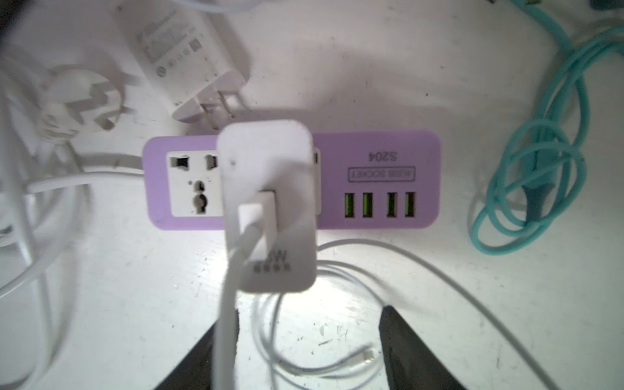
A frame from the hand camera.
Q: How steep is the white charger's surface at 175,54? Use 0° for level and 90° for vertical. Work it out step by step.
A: Normal (right, down, forward): (-0.05, 0.10, -0.99)
Up: (-0.05, 0.13, -0.99)
Result: 2°
